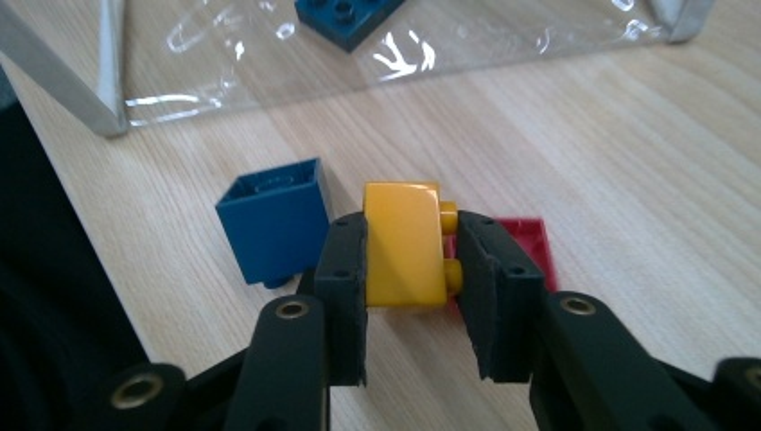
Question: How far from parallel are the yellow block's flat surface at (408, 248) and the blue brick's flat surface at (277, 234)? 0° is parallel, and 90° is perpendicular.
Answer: 43 deg

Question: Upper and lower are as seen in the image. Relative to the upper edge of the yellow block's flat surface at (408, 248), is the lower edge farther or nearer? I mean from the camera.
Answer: nearer

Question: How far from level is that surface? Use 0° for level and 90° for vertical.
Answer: 2 deg

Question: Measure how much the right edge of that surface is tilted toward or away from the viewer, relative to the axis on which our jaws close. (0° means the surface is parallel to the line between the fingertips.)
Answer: 1 deg toward

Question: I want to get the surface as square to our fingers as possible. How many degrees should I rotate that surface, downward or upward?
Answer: turn it 38 deg down

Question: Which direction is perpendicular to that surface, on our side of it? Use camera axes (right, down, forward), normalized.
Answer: x=-0.01, y=-0.34, z=-0.94

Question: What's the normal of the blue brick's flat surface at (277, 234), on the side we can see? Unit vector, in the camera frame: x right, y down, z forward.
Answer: x=0.13, y=0.38, z=-0.92

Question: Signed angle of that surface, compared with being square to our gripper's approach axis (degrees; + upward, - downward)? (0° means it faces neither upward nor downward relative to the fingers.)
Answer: -5

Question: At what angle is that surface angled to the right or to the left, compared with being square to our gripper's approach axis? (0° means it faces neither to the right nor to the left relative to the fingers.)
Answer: 7 deg right

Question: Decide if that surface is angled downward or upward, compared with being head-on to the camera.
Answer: down

